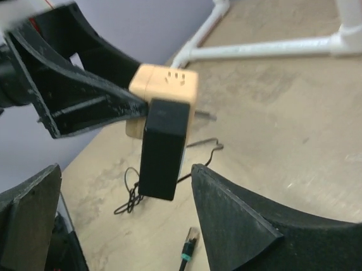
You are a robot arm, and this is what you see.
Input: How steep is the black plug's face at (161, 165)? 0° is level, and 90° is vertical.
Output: 74 degrees
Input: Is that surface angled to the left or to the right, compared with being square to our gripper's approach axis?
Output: left
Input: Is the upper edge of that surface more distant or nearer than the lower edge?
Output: nearer
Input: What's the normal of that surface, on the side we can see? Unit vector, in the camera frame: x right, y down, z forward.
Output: [-0.04, 0.48, -0.87]
